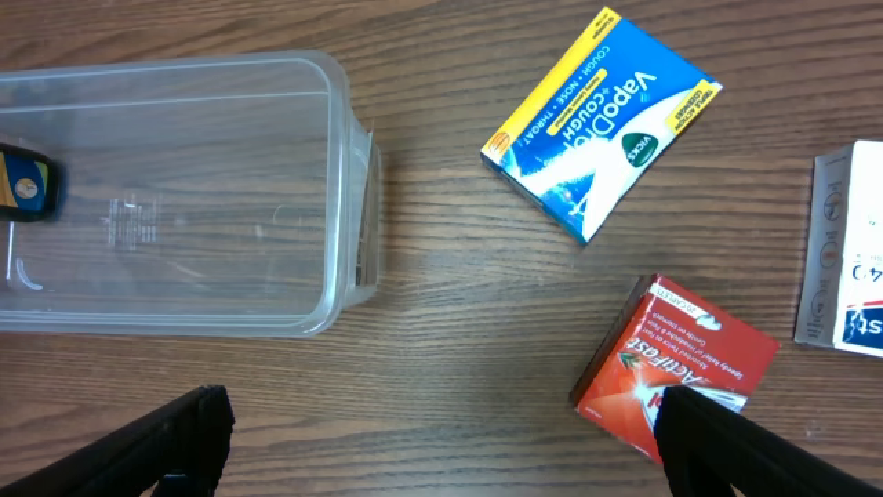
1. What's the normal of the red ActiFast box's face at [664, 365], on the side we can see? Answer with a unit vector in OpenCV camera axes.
[-0.20, -0.07, -0.98]
